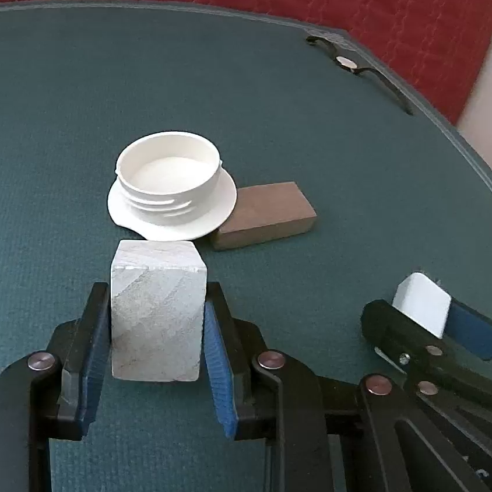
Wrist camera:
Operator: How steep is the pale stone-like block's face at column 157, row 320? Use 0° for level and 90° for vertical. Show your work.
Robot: Normal (right, down, forward): x=0.29, y=0.21, z=-0.93
Up: x=0.29, y=-0.59, z=-0.75
Result: 49 degrees
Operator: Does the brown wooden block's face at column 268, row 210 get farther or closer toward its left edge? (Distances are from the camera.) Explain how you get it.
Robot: Normal (right, down, forward): x=0.29, y=-0.58, z=-0.76
Result: closer
